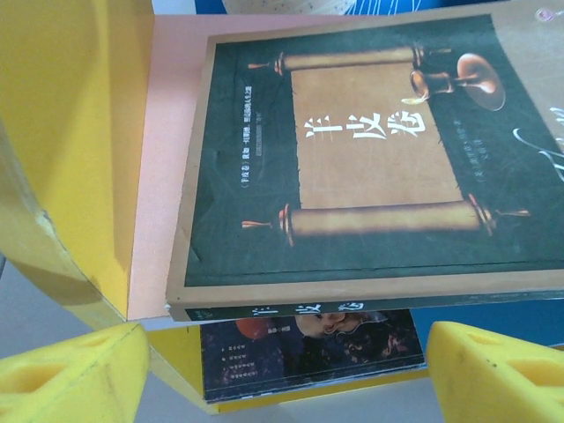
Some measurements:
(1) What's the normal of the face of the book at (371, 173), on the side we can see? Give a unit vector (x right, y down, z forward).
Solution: (-0.06, -0.54, -0.84)
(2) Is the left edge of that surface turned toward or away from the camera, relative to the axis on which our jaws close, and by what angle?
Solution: 2° away
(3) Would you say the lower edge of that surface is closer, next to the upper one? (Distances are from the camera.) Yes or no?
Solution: Yes
